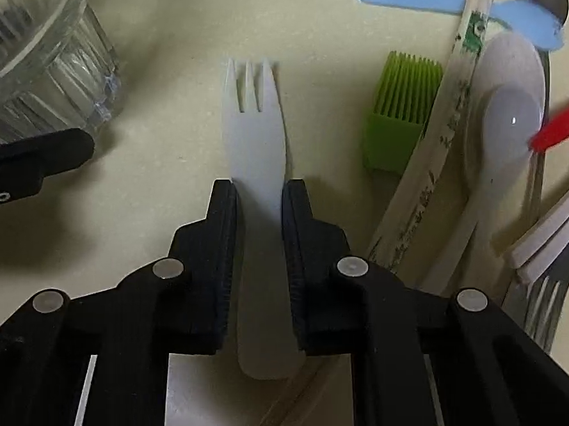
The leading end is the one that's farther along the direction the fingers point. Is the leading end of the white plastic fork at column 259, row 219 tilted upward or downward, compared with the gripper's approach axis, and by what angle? upward by 46 deg
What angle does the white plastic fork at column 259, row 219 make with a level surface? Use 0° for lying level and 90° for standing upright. 0 deg
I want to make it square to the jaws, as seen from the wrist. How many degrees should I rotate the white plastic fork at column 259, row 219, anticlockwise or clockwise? turn it clockwise by 4 deg
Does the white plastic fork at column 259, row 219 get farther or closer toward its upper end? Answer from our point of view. farther
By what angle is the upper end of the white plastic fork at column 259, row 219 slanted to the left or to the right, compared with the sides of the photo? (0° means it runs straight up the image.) to the left by 3 deg
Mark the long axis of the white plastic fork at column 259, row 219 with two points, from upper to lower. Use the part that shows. column 250, row 58 and column 269, row 379
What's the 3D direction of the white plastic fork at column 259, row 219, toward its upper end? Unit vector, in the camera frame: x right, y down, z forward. (-0.08, -0.98, 0.20)
